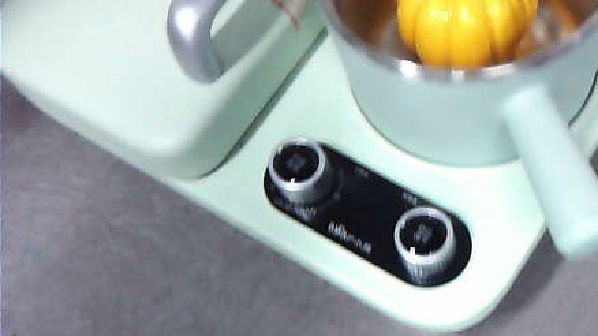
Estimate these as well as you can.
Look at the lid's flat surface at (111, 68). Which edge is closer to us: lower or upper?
Lower
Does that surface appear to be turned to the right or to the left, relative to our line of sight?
Left
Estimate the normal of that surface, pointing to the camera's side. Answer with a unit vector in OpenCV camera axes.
[-0.30, -0.42, -0.86]
